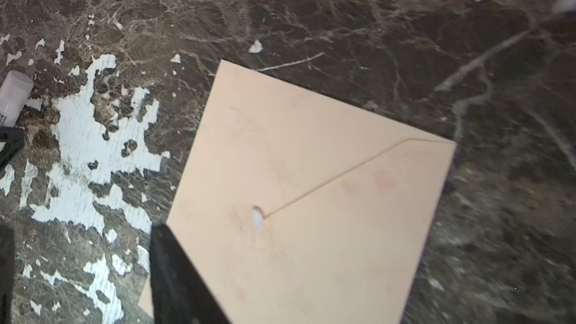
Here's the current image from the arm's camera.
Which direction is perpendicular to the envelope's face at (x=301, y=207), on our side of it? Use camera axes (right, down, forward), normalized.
x=-0.06, y=0.08, z=-0.99

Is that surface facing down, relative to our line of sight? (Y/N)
Y

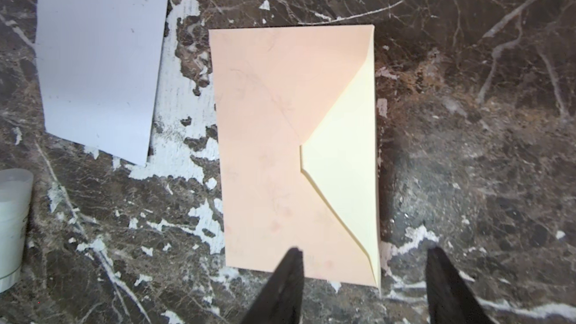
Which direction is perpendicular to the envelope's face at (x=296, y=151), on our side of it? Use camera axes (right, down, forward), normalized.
x=-0.43, y=0.38, z=-0.82

